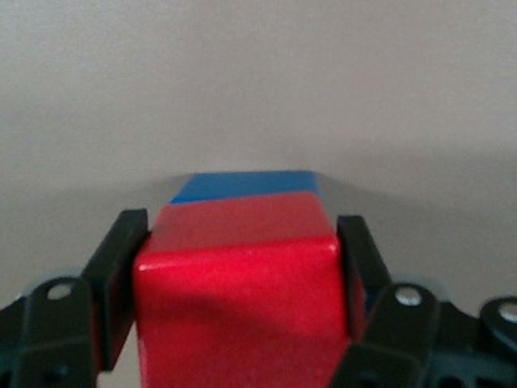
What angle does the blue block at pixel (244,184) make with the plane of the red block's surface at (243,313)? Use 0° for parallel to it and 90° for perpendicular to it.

7 deg

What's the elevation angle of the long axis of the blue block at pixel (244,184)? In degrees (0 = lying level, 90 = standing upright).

11 deg

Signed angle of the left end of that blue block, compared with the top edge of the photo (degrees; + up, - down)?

-4

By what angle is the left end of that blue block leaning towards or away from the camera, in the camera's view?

towards by 6 deg

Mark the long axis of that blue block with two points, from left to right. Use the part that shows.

(170,189) and (316,179)

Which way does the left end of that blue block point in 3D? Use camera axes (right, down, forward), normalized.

x=-0.99, y=0.07, z=-0.12

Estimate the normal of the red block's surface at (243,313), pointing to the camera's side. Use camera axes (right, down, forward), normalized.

x=0.02, y=0.28, z=-0.96

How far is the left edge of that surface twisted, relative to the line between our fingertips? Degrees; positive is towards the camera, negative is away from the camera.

3

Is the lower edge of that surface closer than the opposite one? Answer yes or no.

no

